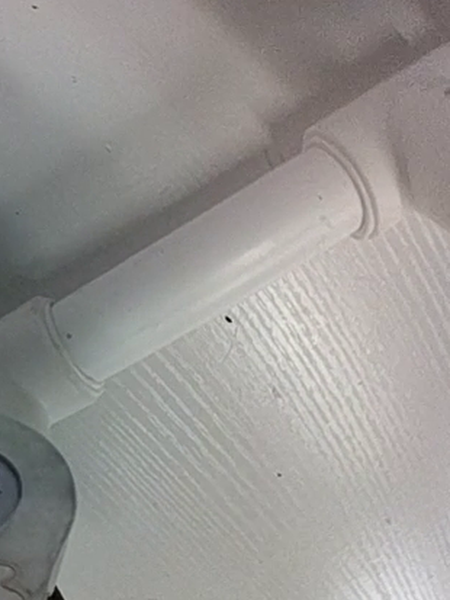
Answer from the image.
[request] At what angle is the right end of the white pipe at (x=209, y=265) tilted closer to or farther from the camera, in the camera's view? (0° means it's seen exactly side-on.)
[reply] 4° farther
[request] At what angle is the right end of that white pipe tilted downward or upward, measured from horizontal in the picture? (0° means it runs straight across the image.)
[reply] 32° up
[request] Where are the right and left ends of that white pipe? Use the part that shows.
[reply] (x=349, y=175) and (x=68, y=351)
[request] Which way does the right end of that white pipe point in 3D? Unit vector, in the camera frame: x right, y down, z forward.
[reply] (0.86, -0.51, 0.06)
